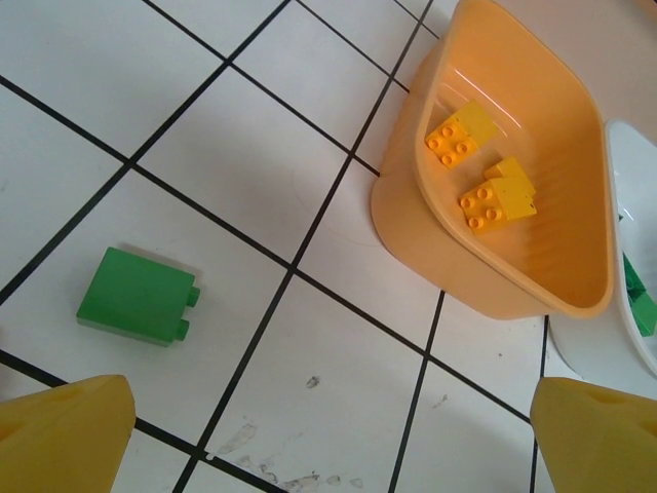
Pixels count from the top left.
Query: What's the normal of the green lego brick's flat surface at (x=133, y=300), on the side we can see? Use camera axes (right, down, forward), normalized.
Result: [0.47, -0.34, -0.82]
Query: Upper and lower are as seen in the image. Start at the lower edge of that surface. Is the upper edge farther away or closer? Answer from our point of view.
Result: farther away
